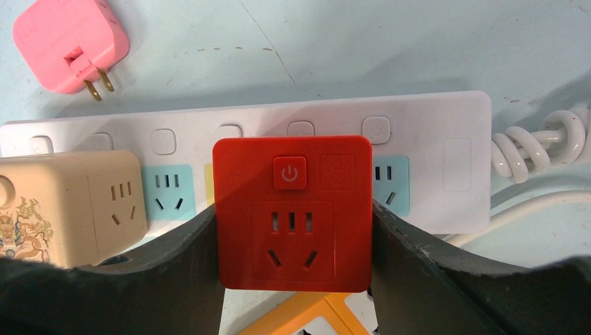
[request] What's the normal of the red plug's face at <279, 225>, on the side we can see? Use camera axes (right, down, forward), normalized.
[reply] (-0.09, 0.05, -0.99)
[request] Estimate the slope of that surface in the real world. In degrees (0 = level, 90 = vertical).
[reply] 3°
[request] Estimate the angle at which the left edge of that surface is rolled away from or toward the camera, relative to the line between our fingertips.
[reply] away by 5°
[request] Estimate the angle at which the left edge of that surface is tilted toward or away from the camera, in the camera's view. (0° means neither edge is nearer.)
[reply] away by 9°
